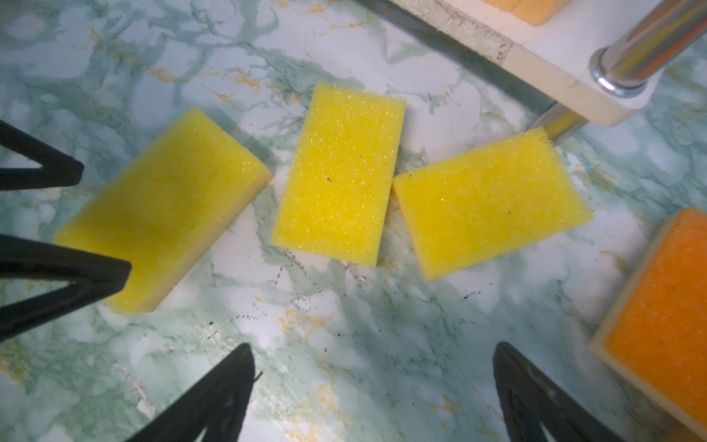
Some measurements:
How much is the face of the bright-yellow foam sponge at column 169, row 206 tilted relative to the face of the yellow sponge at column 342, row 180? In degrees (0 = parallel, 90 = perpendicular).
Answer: 2 degrees
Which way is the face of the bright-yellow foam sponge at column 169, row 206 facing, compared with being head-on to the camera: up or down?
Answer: up
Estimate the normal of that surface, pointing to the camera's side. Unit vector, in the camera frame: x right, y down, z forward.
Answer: [-0.02, -0.25, -0.97]
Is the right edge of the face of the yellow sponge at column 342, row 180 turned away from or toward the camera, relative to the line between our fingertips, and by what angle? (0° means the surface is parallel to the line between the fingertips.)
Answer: away by 1 degree
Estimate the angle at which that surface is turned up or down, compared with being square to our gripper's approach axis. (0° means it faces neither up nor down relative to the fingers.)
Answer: up by 43 degrees
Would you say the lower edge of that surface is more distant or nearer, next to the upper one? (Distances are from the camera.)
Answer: nearer
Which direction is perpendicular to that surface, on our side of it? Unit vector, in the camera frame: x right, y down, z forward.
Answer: [-0.05, -0.25, -0.97]
